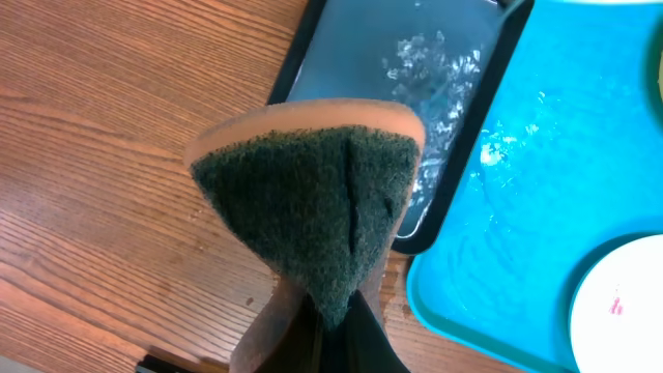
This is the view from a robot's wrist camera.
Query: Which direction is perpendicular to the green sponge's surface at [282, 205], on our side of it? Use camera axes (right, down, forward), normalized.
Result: x=-0.22, y=0.24, z=-0.95
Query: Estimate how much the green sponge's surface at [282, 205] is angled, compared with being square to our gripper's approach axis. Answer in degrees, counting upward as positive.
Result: 12
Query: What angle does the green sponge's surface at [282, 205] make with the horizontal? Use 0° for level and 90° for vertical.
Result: 17 degrees
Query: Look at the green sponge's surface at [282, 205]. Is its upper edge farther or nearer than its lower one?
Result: nearer
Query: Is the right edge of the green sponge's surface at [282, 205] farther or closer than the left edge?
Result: closer
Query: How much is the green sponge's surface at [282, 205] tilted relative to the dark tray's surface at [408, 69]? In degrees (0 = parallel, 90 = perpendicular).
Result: 17 degrees
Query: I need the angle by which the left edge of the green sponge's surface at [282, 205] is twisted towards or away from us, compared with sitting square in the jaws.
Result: away from us by 12 degrees
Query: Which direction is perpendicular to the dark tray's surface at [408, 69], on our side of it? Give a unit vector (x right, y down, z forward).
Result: x=-0.03, y=0.00, z=-1.00
